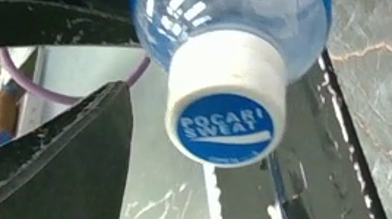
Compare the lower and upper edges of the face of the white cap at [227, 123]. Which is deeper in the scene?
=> lower
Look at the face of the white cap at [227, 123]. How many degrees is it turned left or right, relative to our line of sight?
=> 6 degrees left
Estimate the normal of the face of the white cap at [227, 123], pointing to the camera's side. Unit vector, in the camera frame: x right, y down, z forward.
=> (-0.12, 0.64, -0.76)
